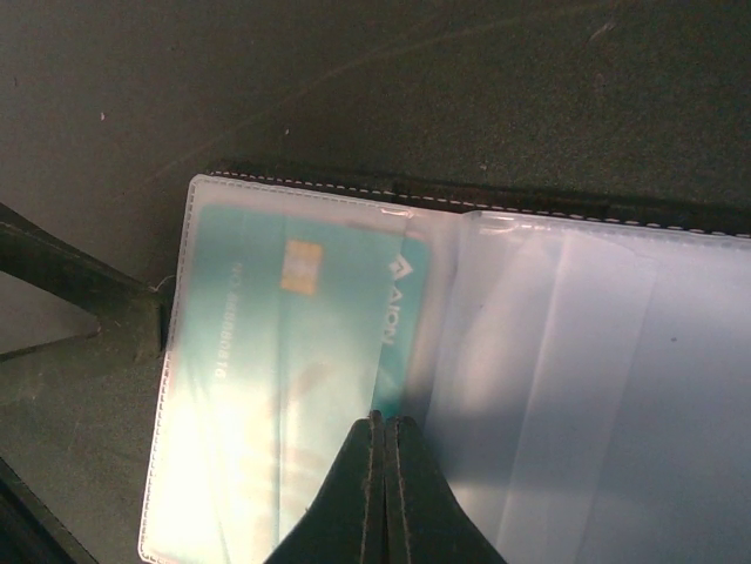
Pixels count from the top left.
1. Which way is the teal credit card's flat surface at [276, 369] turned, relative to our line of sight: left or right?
left
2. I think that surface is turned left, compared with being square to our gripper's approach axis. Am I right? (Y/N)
Y
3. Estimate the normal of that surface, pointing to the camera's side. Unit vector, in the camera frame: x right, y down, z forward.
[-0.34, 0.03, -0.94]
